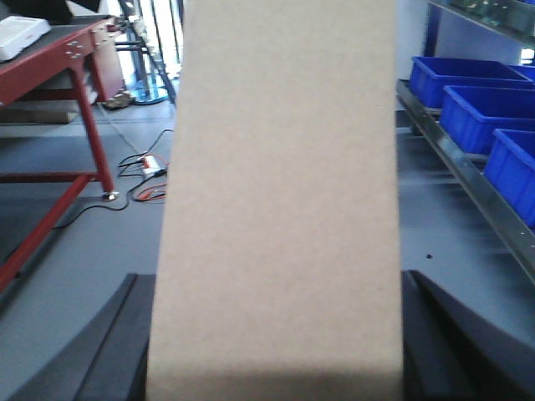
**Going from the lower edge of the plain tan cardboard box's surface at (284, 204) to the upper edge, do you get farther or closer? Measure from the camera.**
Farther.

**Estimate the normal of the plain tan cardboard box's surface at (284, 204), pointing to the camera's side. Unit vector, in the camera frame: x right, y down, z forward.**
(-0.01, -0.24, -0.97)

